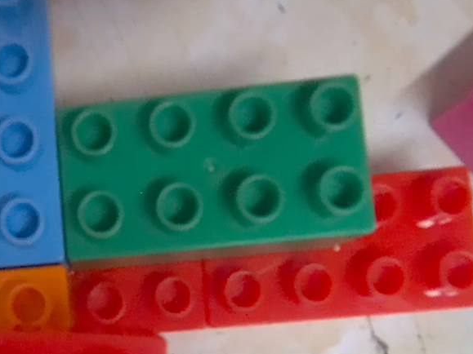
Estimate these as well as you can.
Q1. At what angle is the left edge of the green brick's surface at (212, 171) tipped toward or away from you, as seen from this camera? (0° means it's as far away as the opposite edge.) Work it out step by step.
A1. Normal (right, down, forward): x=0.21, y=-0.22, z=-0.95
Result: 10° toward

